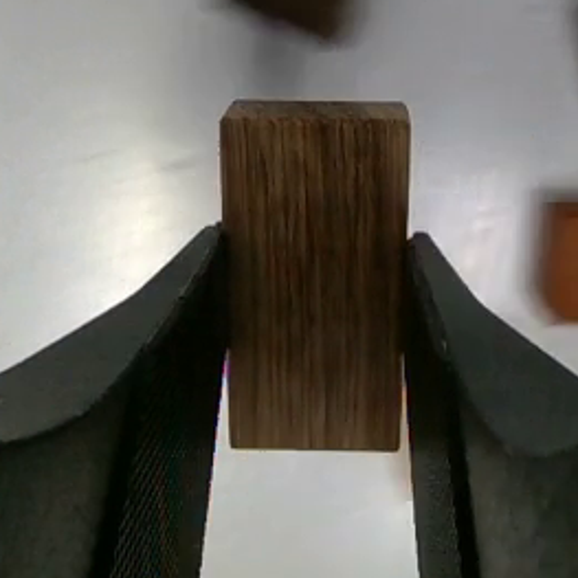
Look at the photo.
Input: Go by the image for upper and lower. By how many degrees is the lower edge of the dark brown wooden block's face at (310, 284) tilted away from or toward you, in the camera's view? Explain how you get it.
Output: Normal (right, down, forward): x=-0.07, y=0.34, z=-0.94
Result: 19 deg away from me
